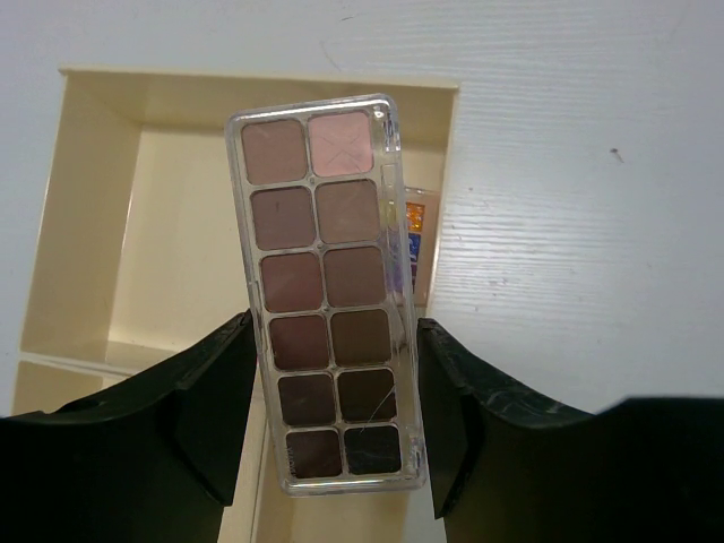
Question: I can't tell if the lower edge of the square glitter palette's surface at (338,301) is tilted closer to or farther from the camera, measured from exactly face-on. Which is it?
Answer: farther from the camera

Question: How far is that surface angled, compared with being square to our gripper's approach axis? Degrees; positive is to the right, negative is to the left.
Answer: -3

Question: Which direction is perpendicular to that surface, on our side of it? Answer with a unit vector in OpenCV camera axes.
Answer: x=-0.03, y=0.17, z=-0.98

